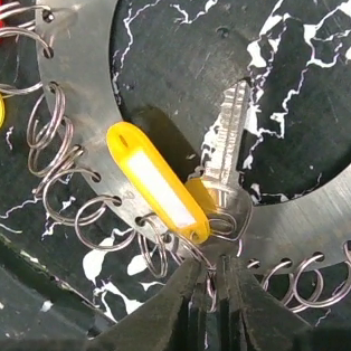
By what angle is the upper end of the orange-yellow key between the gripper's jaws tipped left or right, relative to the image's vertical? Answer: 39° left
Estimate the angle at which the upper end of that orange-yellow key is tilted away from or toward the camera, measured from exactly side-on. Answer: 6° toward
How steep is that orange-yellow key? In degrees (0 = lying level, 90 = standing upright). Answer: 0°
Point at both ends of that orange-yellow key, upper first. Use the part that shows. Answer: x=112, y=126 and x=204, y=241
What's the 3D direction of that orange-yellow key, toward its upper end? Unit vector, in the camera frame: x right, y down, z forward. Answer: [-0.61, -0.78, -0.11]
